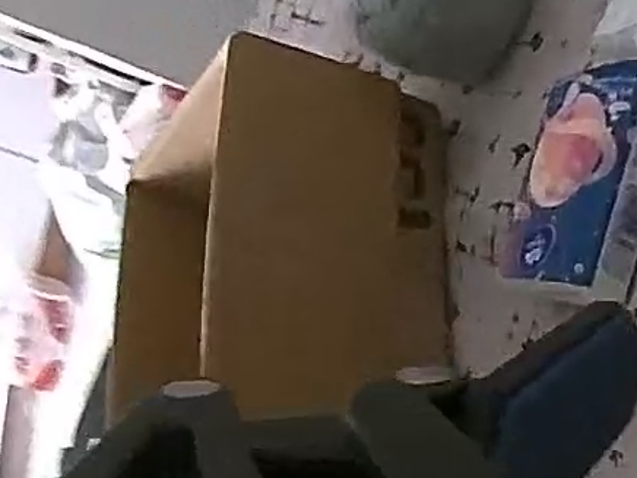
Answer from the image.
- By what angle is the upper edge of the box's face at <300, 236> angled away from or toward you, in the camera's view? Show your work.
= Normal (right, down, forward): x=0.39, y=-0.33, z=-0.86
Result: Away from me by 21 deg.
